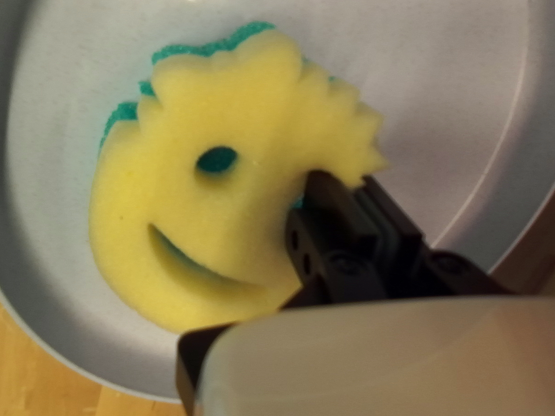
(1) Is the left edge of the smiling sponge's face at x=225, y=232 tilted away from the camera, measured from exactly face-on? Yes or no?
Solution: no
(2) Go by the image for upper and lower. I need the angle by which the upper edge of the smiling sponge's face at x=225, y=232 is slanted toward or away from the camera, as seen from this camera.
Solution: toward by 28°
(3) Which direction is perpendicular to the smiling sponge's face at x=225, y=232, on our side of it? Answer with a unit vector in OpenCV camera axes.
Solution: (0.28, 0.42, -0.86)
